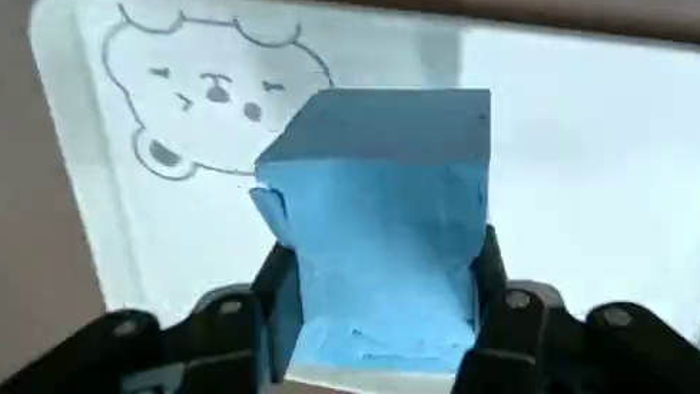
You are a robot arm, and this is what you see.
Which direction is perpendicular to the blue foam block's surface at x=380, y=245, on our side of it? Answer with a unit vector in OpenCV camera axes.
x=-0.17, y=0.55, z=-0.81
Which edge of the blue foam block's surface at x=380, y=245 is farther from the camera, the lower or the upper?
Lower.
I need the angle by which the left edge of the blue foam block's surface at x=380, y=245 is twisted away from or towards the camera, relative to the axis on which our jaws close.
Away by 3°.
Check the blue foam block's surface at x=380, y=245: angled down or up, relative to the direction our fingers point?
Down.
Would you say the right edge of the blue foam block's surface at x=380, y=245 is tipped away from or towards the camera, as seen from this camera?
Towards.
